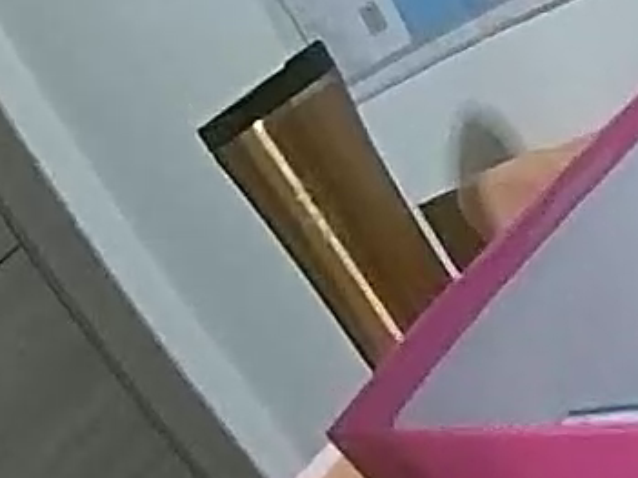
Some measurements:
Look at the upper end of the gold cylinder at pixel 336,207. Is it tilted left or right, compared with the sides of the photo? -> Left.
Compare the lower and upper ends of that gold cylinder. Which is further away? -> Lower.
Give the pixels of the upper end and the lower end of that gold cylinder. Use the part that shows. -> 251,88 and 425,324
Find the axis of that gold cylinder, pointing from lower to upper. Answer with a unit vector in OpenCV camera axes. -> x=-0.61, y=-0.76, z=-0.23
